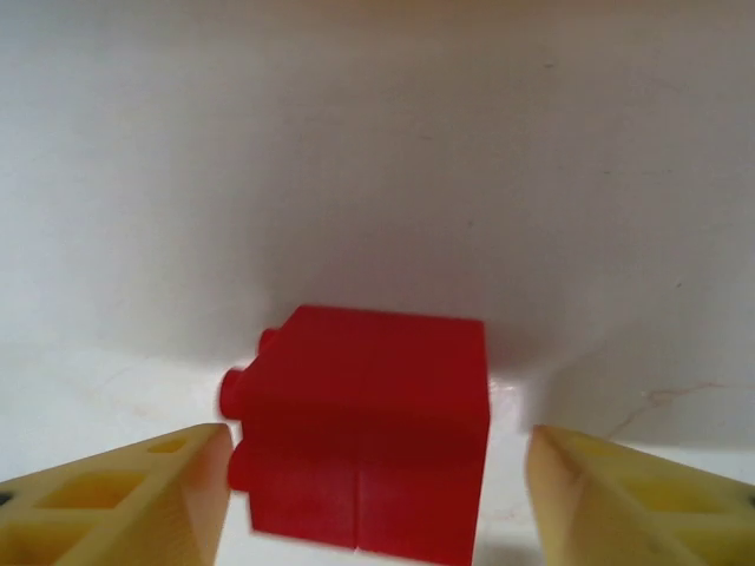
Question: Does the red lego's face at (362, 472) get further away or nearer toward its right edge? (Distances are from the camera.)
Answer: Nearer

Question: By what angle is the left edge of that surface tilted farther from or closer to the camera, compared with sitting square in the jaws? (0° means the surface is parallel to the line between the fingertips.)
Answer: Farther by 9 degrees

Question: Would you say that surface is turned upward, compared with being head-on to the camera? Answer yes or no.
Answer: No

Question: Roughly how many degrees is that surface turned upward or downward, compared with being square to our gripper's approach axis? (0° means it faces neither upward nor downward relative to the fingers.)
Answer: Up by 6 degrees

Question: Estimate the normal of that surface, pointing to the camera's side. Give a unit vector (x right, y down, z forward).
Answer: x=-0.17, y=0.35, z=-0.92

